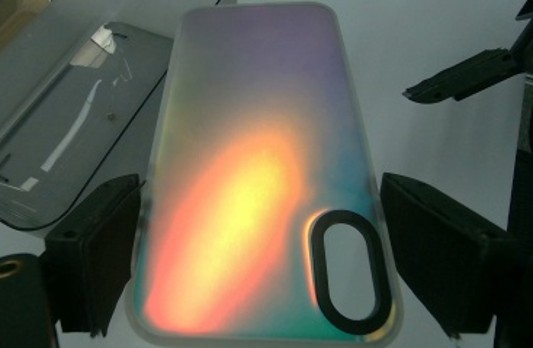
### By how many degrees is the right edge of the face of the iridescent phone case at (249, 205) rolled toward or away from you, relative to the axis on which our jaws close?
2° toward

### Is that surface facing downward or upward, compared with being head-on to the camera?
Up

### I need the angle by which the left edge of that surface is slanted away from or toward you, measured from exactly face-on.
2° toward

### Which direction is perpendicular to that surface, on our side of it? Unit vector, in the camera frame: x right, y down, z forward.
[0.07, -0.49, -0.87]

